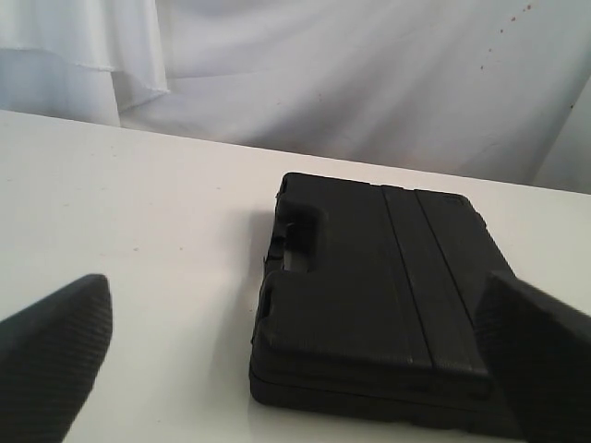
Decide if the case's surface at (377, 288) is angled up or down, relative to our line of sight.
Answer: up
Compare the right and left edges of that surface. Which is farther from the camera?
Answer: right
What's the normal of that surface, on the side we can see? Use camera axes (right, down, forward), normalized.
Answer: x=0.13, y=-0.85, z=-0.51
